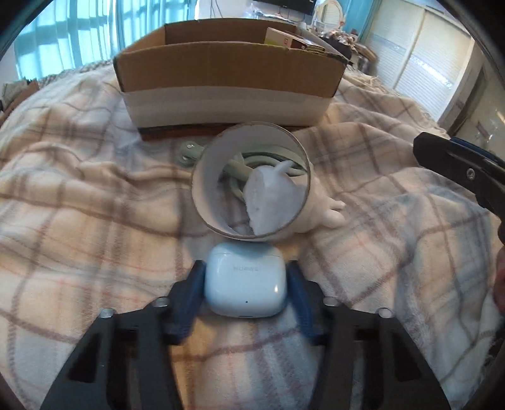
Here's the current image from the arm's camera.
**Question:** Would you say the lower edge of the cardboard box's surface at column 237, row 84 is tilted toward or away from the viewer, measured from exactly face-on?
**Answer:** away from the viewer

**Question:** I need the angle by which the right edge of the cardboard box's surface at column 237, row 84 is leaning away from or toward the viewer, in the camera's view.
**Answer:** away from the viewer by 5 degrees

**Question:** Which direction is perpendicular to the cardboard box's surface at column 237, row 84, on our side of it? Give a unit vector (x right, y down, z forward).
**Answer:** (0.11, 0.88, -0.47)

